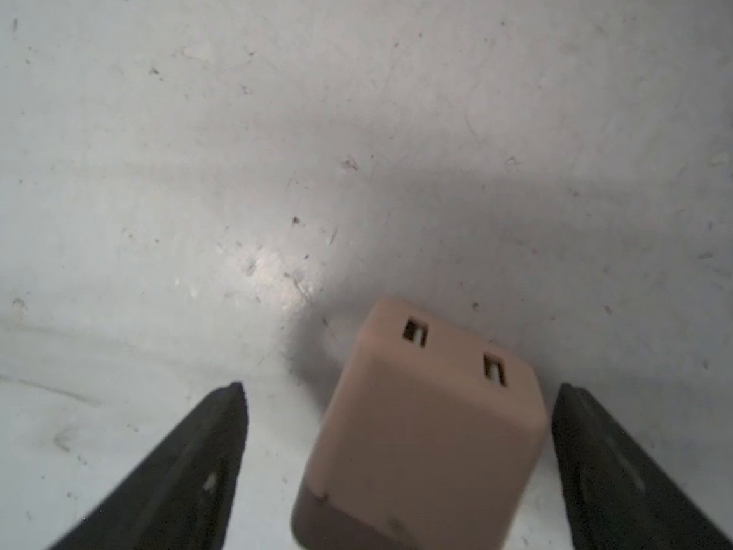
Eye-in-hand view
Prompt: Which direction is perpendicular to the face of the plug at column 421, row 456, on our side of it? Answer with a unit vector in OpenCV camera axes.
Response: [-0.21, 0.28, -0.94]

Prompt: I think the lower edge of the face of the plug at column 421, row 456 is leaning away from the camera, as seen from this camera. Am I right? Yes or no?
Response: yes

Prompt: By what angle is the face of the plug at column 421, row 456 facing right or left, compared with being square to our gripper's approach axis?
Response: 8 degrees left

